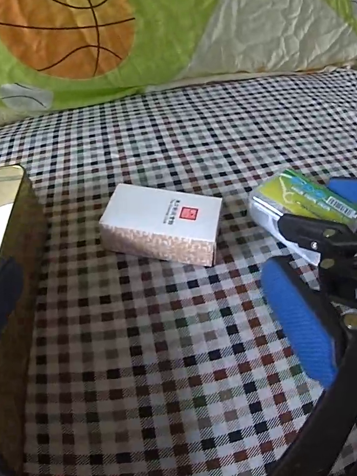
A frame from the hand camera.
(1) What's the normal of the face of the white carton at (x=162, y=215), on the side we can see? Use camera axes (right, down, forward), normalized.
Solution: [-0.01, -0.63, -0.78]
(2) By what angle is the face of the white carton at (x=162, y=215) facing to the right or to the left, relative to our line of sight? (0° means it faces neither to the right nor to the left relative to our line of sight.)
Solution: left by 4 degrees
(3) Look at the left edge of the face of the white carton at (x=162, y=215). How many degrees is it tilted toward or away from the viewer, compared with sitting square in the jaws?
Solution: away by 7 degrees
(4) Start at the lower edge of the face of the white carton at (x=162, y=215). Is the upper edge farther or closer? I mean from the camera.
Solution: farther
